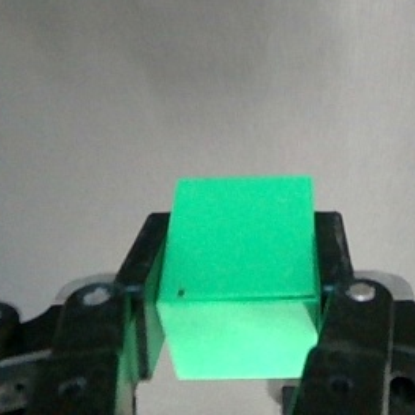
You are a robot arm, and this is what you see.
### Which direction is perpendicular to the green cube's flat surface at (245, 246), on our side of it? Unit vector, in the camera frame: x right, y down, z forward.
(-0.11, -0.66, -0.74)

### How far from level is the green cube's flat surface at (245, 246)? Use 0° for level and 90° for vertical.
86°

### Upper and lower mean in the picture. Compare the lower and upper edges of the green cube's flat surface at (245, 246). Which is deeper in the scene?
The upper edge

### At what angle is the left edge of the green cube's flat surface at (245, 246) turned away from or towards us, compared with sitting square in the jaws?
Away from us by 1°

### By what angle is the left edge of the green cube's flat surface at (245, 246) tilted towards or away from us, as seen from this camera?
Away from us by 6°

